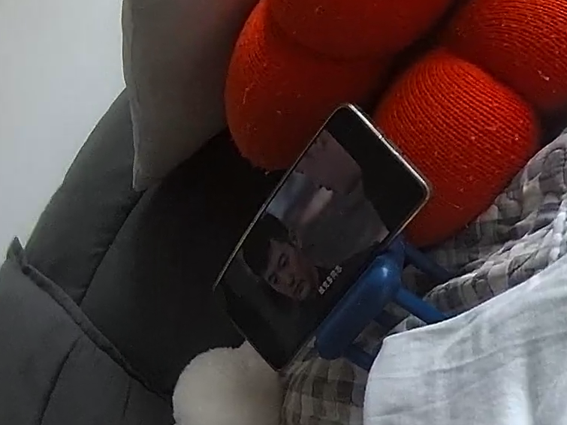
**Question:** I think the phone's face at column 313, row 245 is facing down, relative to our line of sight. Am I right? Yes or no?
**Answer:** Yes.

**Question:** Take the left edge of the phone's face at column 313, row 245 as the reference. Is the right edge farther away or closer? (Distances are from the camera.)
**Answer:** Closer.

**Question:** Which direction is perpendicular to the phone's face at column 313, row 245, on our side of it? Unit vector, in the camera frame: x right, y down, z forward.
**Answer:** [-0.58, 0.13, -0.80]

